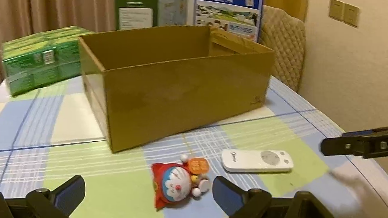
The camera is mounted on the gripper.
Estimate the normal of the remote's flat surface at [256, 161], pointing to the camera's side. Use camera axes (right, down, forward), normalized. x=0.10, y=-0.83, z=-0.55
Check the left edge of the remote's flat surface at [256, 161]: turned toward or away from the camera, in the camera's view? toward
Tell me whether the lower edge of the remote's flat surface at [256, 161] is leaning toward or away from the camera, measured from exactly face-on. toward
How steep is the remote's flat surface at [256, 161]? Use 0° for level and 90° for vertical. 3°
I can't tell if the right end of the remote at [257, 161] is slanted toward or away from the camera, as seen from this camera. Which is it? away
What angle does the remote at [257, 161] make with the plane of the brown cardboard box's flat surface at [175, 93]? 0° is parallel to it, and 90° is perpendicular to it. 33°
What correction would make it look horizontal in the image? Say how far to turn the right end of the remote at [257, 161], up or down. turn it up by 3°
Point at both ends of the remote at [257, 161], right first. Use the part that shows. [293, 163] and [221, 159]
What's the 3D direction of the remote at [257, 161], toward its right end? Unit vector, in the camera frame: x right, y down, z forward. x=0.99, y=0.08, z=0.07
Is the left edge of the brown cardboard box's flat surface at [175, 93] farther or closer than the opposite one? closer
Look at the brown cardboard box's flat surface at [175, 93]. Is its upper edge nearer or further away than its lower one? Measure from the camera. nearer
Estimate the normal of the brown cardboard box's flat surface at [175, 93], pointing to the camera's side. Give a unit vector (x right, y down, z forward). x=0.56, y=0.50, z=-0.66
